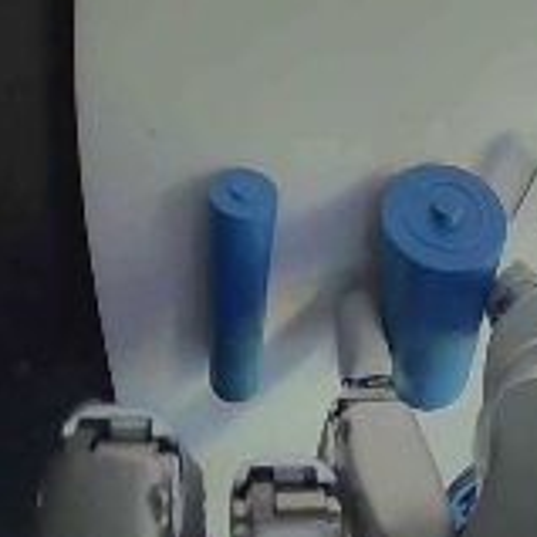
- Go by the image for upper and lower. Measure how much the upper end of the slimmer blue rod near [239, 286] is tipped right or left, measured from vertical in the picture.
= 3 degrees right
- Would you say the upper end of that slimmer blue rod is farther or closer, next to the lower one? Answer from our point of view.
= closer
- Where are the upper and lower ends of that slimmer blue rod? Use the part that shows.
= [247, 172] and [236, 400]
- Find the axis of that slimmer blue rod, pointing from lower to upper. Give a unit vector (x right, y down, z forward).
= [0.09, -0.77, -0.63]
